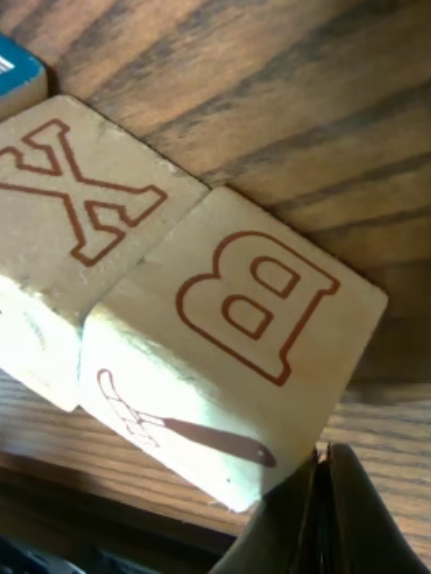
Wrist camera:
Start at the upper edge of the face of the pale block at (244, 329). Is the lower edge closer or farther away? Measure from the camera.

Closer

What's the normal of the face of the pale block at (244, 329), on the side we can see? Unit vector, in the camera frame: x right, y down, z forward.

[0.15, -0.48, -0.87]

